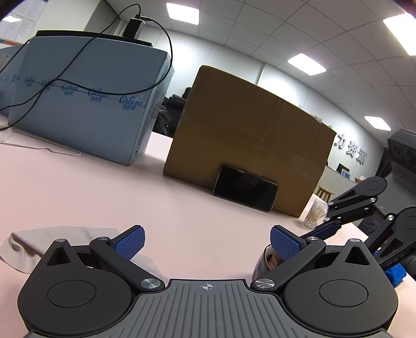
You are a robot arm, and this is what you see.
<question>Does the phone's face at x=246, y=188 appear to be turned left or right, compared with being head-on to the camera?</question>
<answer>right</answer>
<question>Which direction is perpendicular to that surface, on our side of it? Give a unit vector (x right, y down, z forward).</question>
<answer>x=0.14, y=0.01, z=-0.99</answer>
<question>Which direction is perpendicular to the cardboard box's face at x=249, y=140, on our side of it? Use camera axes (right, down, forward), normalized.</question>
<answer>x=0.07, y=0.24, z=-0.97</answer>
